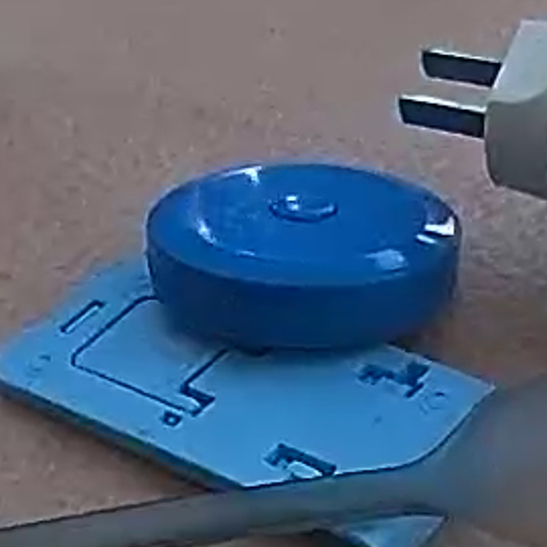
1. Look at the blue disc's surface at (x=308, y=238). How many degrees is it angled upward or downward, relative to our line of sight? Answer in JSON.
{"direction": "up", "degrees": 60}
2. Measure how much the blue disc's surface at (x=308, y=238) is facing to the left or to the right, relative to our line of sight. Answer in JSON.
{"direction": "left", "degrees": 1}
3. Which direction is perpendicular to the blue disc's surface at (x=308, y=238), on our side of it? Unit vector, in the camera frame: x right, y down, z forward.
x=-0.03, y=-0.85, z=-0.53
